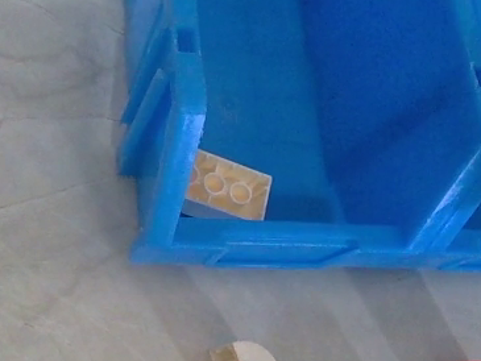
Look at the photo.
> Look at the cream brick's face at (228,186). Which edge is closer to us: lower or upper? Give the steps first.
Normal (right, down, forward): (0.36, -0.36, -0.86)
Result: the lower edge
